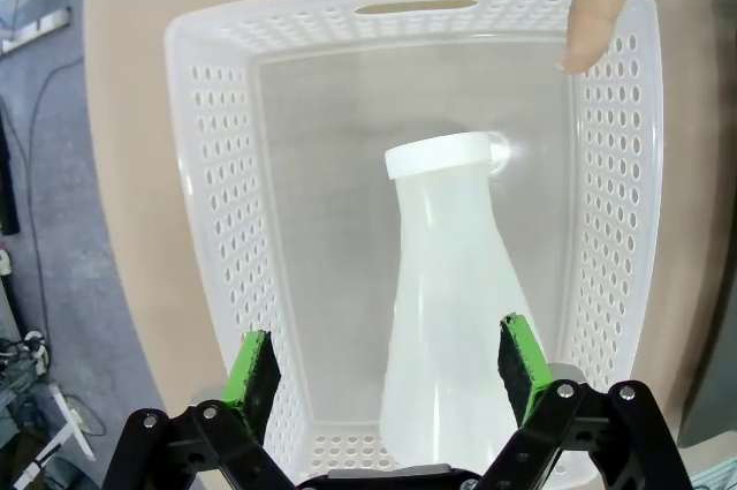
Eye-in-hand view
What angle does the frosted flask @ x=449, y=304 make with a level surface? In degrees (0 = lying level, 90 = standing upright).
15°
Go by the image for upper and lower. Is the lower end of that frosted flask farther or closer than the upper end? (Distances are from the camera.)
farther
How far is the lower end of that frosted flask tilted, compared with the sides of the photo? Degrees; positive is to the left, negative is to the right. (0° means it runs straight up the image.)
0
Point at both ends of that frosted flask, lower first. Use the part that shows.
x=443, y=473 and x=446, y=134
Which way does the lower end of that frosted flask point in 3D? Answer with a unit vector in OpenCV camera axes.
x=0.02, y=1.00, z=0.08
